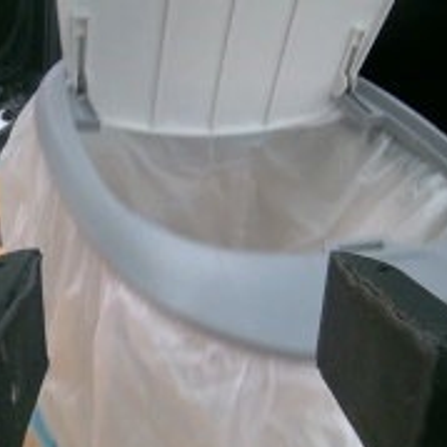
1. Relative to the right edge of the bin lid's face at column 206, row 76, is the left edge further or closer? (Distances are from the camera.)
closer
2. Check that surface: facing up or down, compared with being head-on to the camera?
down
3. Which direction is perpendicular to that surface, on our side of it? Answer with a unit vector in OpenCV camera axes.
(0.44, 0.54, -0.71)
